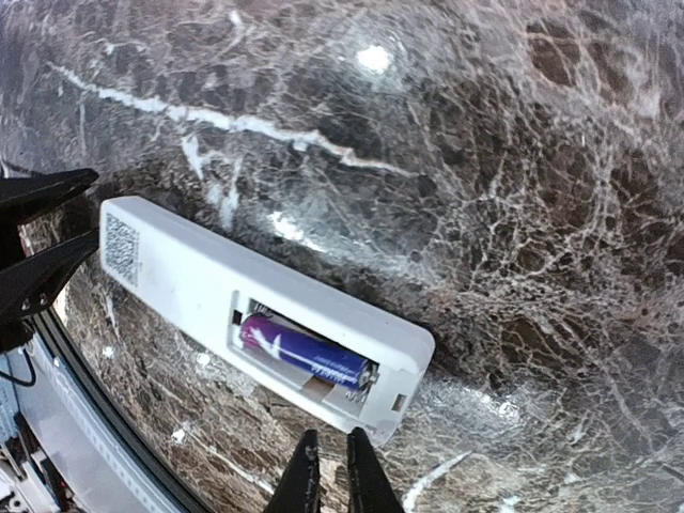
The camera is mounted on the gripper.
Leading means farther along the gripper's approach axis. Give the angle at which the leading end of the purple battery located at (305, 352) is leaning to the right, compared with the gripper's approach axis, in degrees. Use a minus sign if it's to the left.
-59
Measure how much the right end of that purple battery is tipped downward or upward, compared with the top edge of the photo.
26° downward.
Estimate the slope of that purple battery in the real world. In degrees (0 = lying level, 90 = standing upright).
3°.
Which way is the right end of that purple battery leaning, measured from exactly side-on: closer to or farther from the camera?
Closer to the camera.
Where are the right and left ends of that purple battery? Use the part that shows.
(368, 381) and (243, 321)
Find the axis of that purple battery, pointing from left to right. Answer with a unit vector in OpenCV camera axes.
[0.87, 0.29, -0.40]
